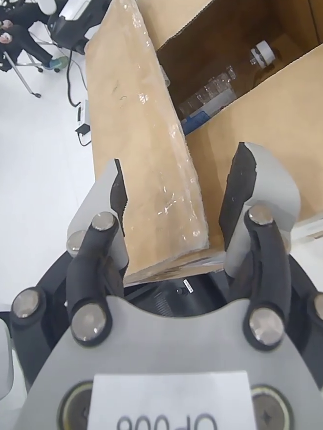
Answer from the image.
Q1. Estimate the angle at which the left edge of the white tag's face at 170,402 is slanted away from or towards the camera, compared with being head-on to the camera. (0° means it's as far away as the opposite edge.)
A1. Away by 1°

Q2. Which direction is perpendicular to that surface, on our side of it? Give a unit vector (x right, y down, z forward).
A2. (-0.06, -0.65, -0.76)

